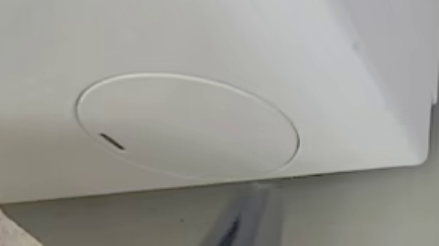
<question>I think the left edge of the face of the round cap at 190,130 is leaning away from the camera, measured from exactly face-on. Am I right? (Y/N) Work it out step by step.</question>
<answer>Normal (right, down, forward): (-0.16, 0.87, -0.46)
Result: Y</answer>
